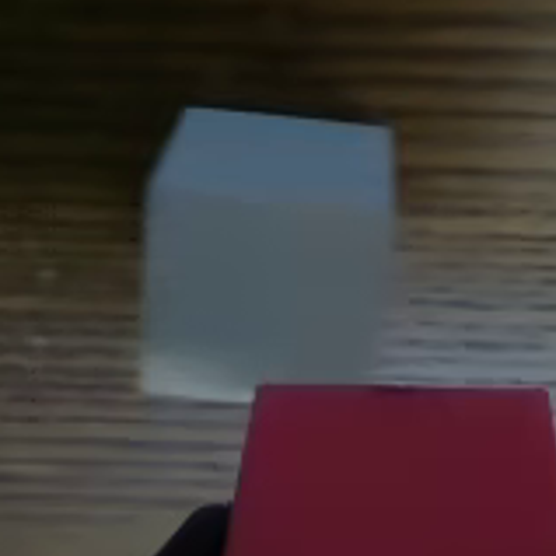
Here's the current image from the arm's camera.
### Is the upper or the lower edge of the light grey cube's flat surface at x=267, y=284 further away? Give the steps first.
Normal (right, down, forward): (-0.07, 0.36, -0.93)
Result: The lower edge.

